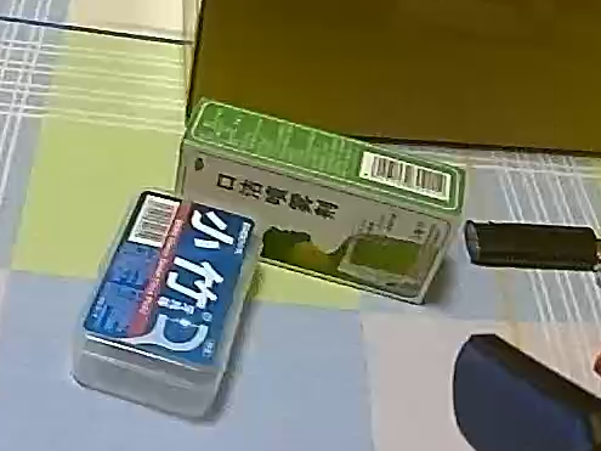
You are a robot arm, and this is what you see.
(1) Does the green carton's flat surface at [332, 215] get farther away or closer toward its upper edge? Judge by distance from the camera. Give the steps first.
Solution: Normal (right, down, forward): (-0.18, 0.68, -0.71)
Result: closer
